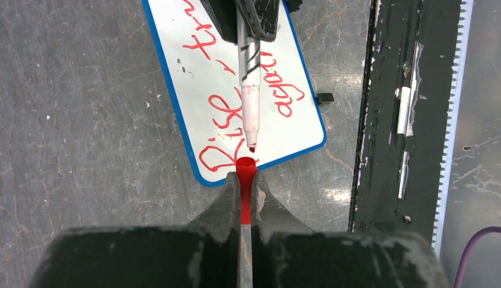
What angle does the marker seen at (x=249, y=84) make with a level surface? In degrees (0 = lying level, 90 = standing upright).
14 degrees

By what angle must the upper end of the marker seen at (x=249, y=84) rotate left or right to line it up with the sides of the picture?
Turn it right by 2 degrees

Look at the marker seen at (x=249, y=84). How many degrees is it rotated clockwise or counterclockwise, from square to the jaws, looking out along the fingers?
Counterclockwise by 2 degrees

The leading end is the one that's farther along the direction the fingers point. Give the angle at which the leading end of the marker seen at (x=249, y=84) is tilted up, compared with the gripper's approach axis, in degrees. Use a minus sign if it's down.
55

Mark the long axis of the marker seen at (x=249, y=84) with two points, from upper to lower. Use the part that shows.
(x=246, y=10) and (x=252, y=152)

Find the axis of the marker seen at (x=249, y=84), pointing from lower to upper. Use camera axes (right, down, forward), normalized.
[-0.04, -0.96, -0.27]

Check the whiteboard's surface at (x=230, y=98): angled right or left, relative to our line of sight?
Right

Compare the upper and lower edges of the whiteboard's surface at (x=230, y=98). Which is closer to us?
Lower

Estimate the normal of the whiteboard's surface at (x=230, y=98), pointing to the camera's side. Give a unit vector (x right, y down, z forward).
[0.53, -0.17, -0.83]

